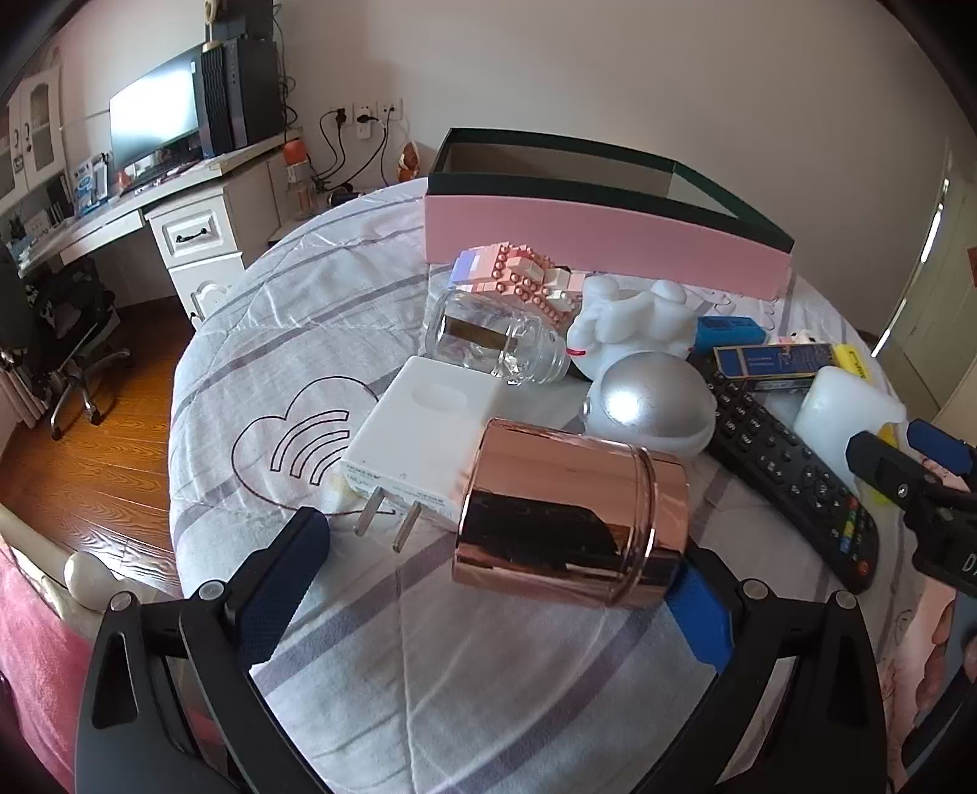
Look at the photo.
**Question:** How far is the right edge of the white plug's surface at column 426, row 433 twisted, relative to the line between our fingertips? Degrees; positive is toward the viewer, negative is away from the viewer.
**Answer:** -1

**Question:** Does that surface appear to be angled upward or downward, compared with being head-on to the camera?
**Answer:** upward

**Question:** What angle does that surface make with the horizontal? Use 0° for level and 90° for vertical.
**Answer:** 1°

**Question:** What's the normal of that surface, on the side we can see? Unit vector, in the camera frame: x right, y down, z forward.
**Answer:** (0.05, -0.67, -0.74)

